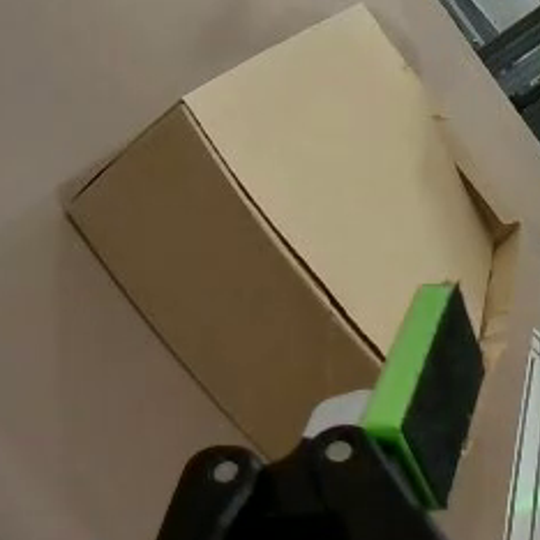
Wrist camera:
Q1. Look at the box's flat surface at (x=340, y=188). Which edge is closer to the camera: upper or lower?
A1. Lower

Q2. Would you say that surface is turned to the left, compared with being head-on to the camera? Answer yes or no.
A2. No

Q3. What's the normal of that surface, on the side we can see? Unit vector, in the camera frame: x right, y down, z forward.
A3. [0.71, -0.45, -0.54]

